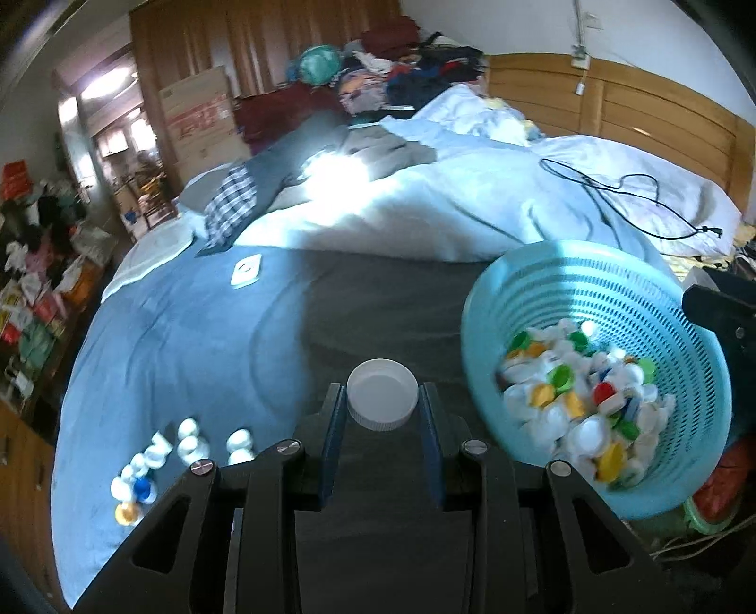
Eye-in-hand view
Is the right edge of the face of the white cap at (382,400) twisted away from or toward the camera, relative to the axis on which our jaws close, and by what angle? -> toward by 2 degrees
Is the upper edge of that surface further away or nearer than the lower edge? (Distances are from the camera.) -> further away
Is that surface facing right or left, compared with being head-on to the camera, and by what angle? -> left by 1 degree
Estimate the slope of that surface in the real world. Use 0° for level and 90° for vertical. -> 11 degrees
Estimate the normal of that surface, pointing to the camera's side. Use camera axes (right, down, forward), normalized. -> [-0.03, -0.63, -0.77]
